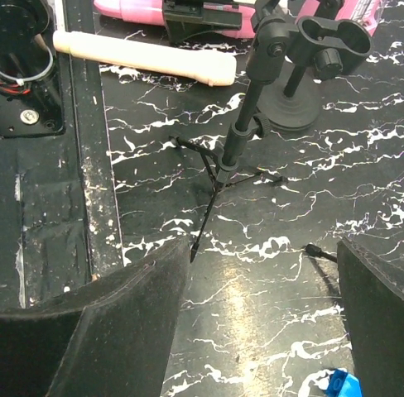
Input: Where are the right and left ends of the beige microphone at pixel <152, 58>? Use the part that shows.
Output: <235, 73> and <53, 40>
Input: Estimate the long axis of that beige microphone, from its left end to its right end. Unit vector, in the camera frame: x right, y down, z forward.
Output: [0.99, 0.13, -0.06]
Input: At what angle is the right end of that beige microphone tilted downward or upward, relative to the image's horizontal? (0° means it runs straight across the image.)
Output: down by 10°
